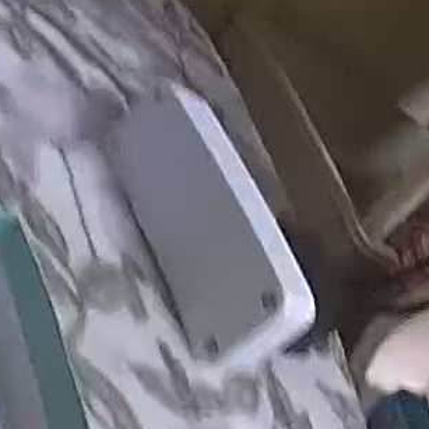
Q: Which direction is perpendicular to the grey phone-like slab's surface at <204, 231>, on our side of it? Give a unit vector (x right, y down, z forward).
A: x=-0.53, y=-0.18, z=-0.83
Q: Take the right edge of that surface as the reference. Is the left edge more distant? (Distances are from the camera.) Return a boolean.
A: true
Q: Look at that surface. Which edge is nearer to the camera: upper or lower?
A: lower
